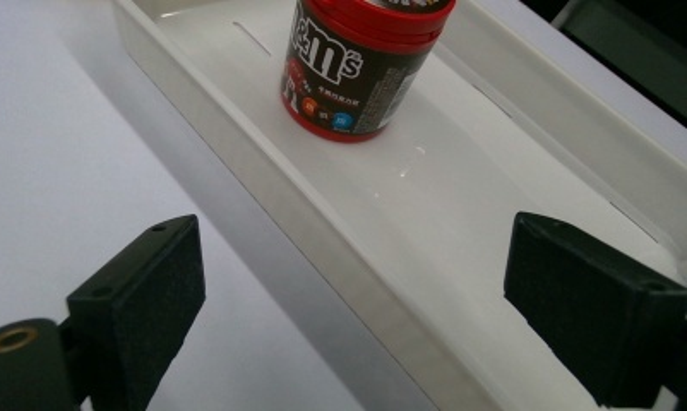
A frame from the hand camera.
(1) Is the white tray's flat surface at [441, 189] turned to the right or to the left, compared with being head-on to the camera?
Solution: to the right
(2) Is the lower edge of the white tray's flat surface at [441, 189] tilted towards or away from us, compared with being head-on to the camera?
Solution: towards us
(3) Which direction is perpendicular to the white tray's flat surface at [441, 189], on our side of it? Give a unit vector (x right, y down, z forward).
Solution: (0.31, -0.50, -0.81)
